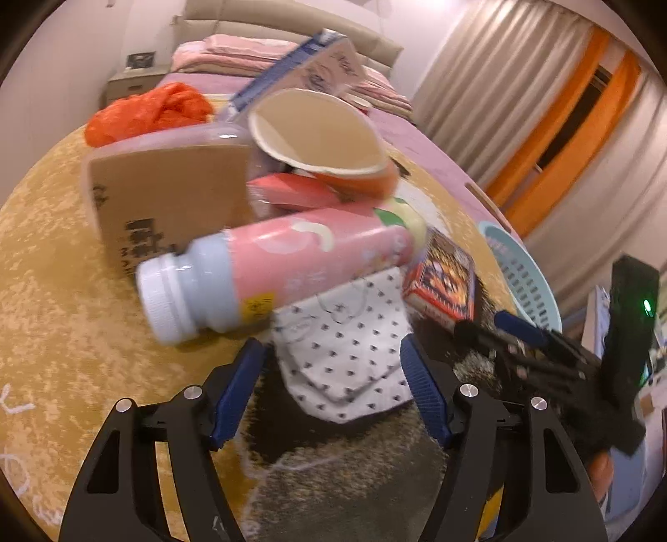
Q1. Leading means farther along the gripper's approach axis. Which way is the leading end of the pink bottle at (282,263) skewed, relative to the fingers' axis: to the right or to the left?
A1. right

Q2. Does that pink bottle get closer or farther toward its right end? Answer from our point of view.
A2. farther

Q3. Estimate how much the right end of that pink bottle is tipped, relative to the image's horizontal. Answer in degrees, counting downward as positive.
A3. -18

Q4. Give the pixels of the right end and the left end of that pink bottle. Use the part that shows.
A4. (425,221) and (143,310)

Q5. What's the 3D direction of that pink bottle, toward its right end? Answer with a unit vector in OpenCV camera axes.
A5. [0.80, -0.29, 0.52]

